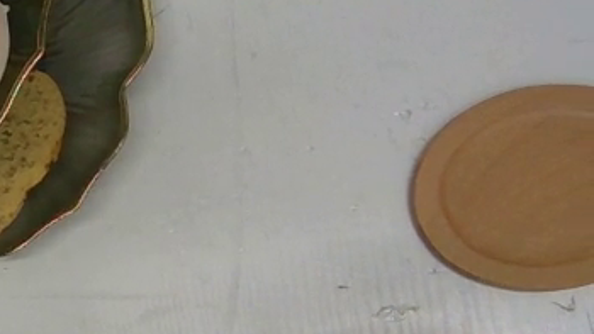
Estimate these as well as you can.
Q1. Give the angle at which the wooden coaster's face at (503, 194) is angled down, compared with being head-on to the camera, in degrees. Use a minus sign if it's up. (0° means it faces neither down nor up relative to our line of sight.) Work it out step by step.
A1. Normal (right, down, forward): x=0.00, y=-0.25, z=-0.97
Result: -12

